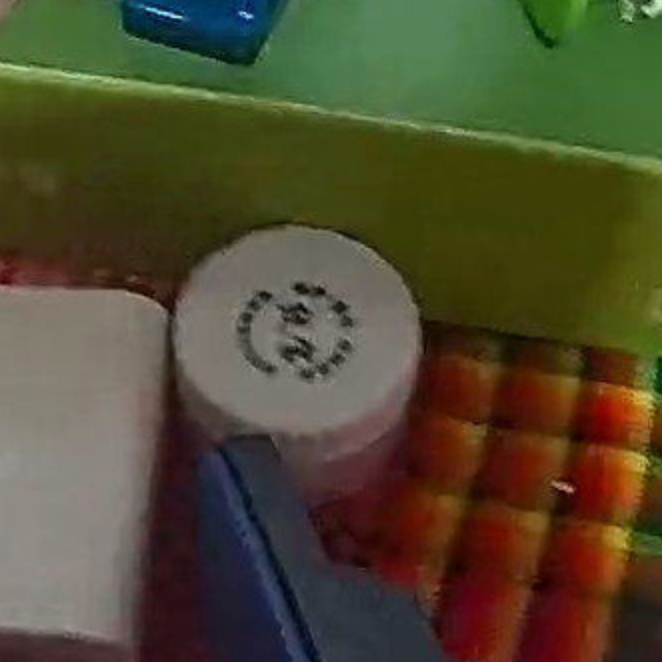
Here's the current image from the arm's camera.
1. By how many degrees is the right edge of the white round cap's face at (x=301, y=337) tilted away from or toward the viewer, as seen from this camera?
3° away
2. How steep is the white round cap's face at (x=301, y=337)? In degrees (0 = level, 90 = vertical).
2°
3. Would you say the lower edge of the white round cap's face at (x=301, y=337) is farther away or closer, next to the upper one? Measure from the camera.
closer
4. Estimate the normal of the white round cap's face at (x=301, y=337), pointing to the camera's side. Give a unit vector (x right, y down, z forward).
(0.06, -0.50, -0.87)
